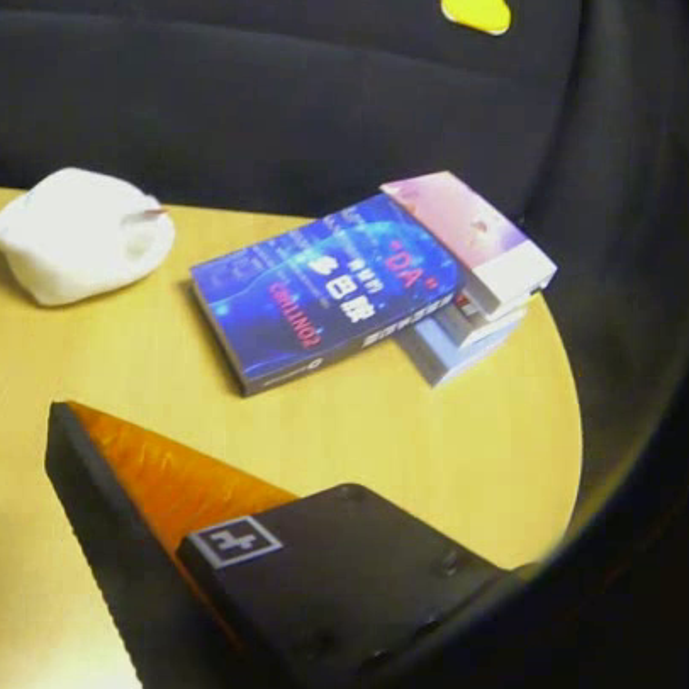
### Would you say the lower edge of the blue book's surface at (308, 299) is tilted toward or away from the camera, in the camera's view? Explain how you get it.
Normal (right, down, forward): [0.16, -0.59, -0.79]
Result: Toward.

